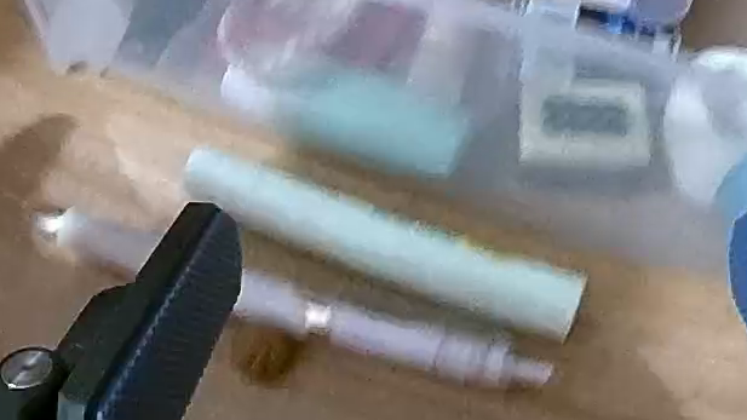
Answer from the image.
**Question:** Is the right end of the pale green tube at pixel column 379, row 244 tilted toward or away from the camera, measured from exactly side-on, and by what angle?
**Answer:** Toward the camera by 18 degrees

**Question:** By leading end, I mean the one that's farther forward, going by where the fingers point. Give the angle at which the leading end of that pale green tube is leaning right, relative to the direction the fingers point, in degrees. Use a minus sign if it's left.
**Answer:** -72

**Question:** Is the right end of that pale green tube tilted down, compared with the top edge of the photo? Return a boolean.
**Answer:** True

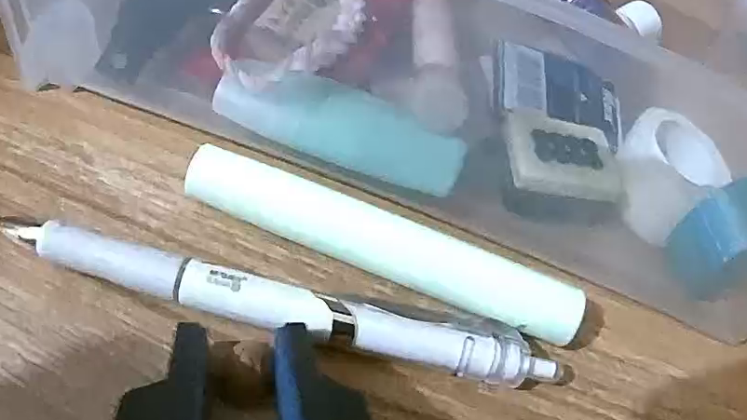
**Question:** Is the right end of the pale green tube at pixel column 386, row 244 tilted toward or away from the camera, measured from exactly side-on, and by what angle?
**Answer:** Toward the camera by 3 degrees

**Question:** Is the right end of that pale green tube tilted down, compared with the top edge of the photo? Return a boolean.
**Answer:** True

